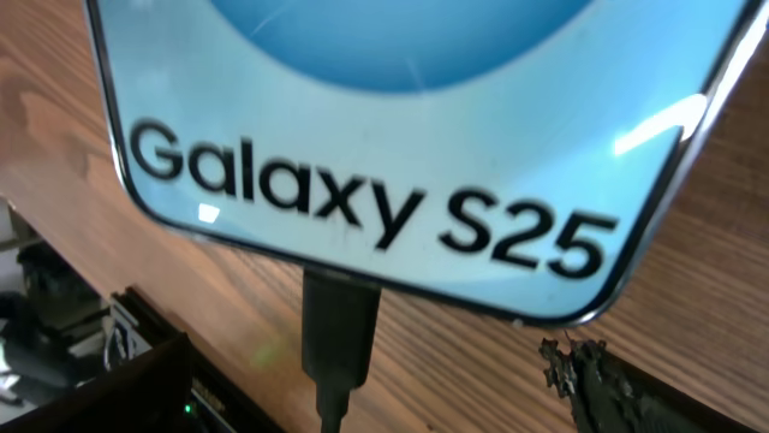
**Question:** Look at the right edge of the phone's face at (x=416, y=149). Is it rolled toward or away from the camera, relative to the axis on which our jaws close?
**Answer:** Toward.

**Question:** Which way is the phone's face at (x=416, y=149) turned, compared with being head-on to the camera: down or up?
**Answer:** Down.

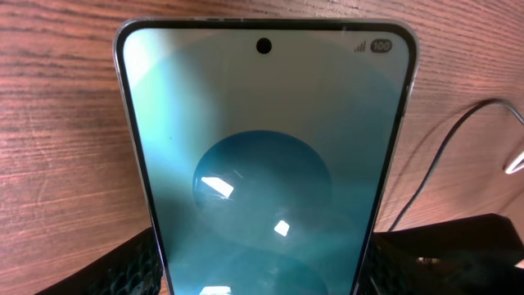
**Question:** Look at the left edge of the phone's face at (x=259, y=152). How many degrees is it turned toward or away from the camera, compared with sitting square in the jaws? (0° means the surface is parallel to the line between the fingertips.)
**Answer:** 0°.

